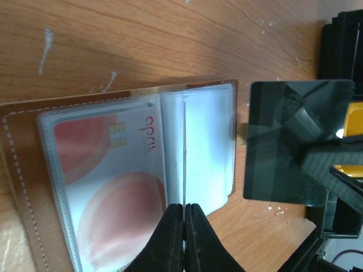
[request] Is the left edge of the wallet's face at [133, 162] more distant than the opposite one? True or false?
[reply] False.
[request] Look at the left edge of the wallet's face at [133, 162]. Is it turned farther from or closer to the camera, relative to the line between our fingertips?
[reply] Closer.
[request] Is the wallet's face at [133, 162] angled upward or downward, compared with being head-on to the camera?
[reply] Down.
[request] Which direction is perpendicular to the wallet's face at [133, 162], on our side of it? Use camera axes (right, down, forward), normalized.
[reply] [0.69, 0.13, -0.71]
